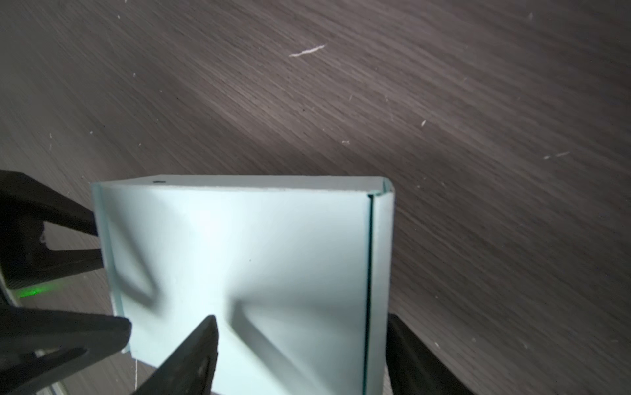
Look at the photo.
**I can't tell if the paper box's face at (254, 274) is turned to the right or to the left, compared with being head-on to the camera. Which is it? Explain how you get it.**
Normal (right, down, forward): (-0.29, 0.13, -0.95)
Result: left

